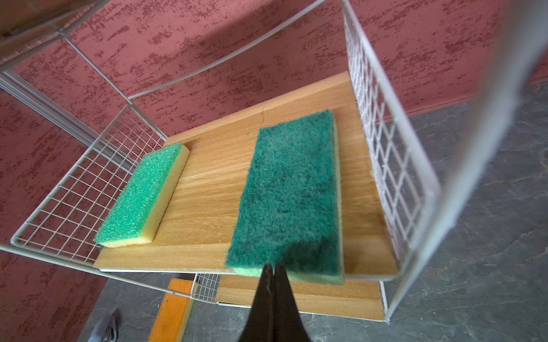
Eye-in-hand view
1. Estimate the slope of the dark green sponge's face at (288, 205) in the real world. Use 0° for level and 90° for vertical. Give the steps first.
Normal (right, down, forward): [-0.40, -0.58, -0.71]
Up: [-0.42, -0.58, -0.70]
Result: 1 degree.
